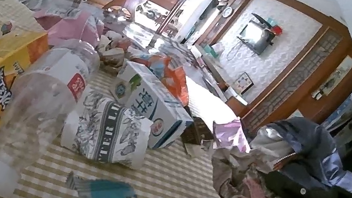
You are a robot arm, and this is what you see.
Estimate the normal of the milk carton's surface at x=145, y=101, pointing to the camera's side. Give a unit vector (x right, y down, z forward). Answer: x=-0.55, y=-0.05, z=-0.83
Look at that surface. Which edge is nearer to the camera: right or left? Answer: right
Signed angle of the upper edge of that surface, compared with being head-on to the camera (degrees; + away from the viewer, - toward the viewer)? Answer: 2
